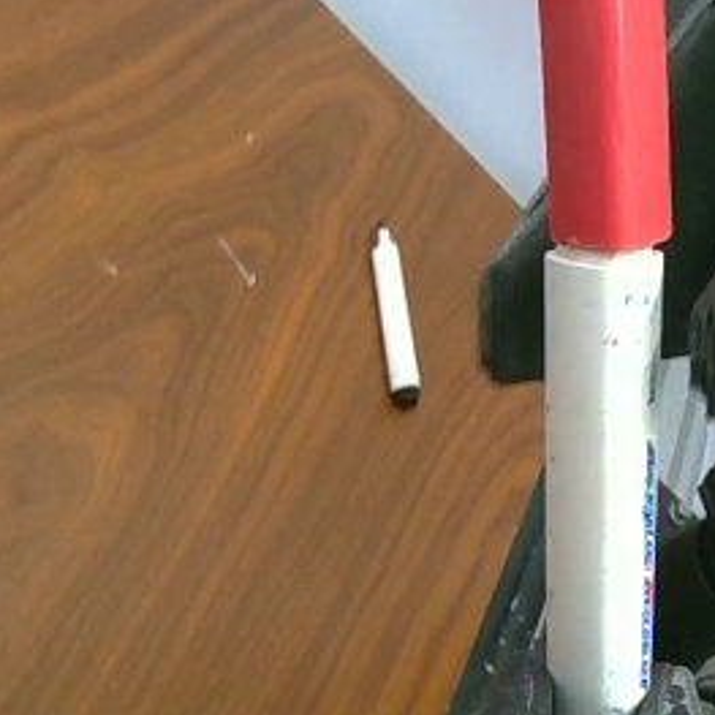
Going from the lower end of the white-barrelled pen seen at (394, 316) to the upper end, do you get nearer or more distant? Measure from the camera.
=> More distant.
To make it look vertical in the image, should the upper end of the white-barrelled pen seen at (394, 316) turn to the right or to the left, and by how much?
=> Turn it 8 degrees right.
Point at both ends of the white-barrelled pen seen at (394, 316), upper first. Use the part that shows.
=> (381, 224) and (407, 406)
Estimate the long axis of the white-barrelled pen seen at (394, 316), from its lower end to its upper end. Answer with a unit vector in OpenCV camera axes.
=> [-0.08, -0.77, 0.63]
